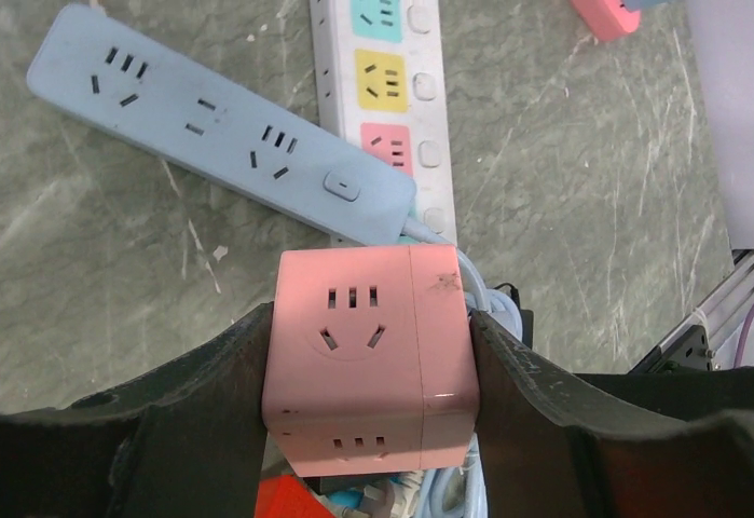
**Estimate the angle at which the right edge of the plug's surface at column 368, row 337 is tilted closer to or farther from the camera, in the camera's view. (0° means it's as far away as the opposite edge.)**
closer by 1 degree

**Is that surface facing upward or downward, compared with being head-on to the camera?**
up

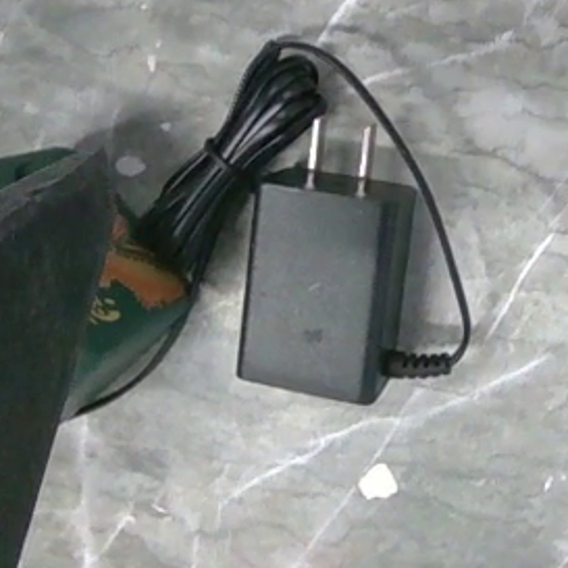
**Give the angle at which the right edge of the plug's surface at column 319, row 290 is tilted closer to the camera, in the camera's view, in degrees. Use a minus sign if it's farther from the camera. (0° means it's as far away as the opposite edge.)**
19

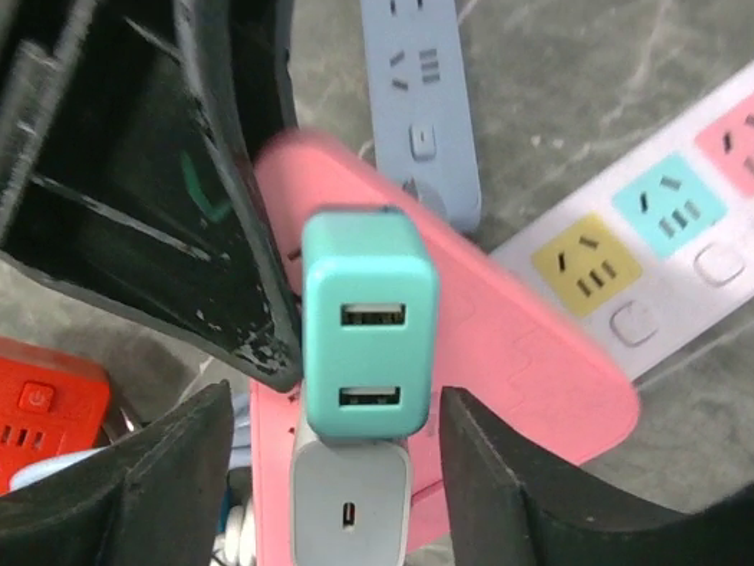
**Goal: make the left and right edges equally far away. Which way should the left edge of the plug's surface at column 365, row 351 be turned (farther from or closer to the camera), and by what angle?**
turn it farther from the camera by 3 degrees

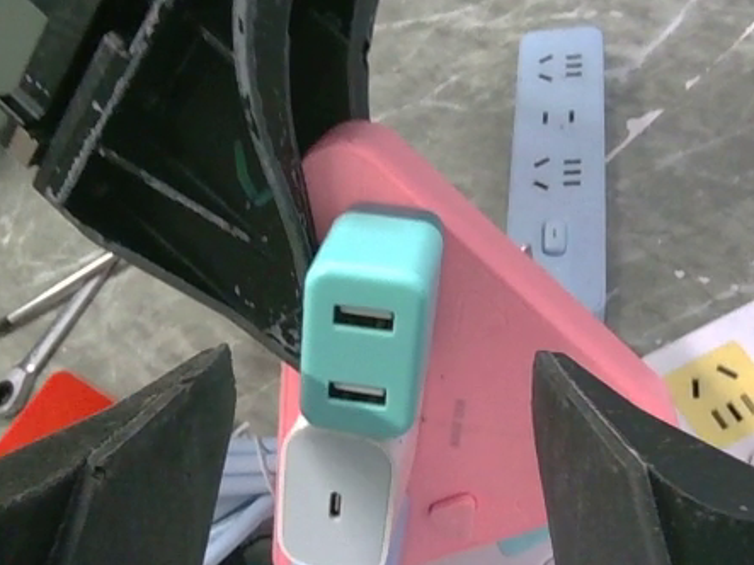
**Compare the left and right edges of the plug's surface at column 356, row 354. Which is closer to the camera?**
right

